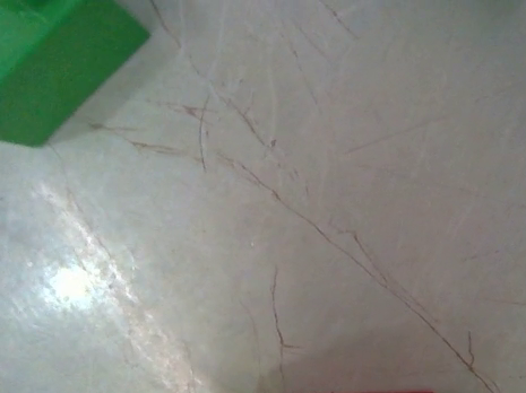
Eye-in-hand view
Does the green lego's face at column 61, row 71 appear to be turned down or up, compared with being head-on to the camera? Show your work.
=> Normal (right, down, forward): x=0.55, y=0.69, z=-0.46
Result: Down.
